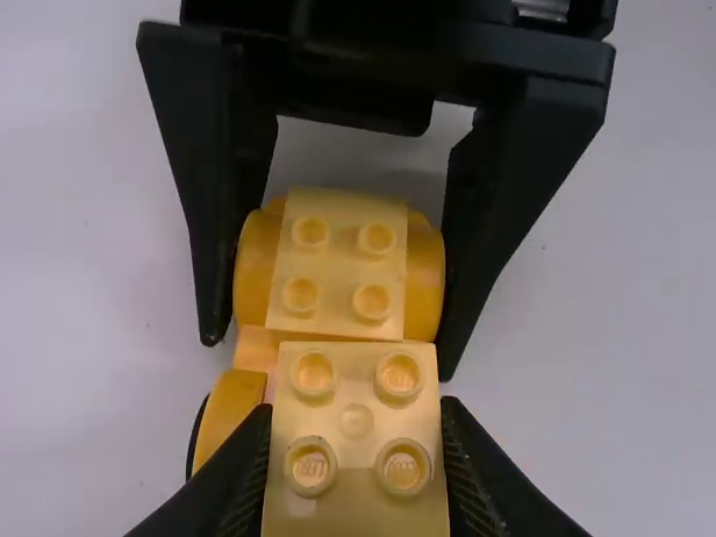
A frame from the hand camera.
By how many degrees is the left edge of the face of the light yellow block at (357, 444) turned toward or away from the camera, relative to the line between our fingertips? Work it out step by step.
Normal (right, down, forward): x=0.03, y=-0.50, z=-0.86
Line between the fingertips: x=1.00, y=-0.01, z=0.01
Result: Toward by 1 degree.
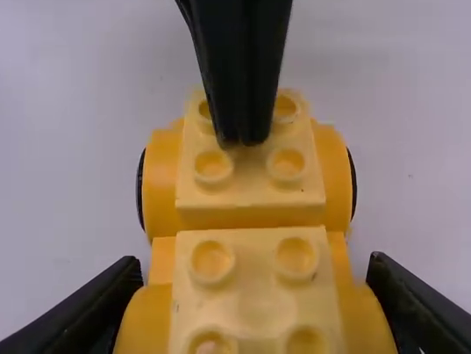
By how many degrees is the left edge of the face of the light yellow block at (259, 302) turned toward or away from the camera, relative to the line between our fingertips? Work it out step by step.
Normal (right, down, forward): x=-0.01, y=-0.55, z=-0.84
Line between the fingertips: x=1.00, y=-0.01, z=-0.06
Result: Toward by 3 degrees.
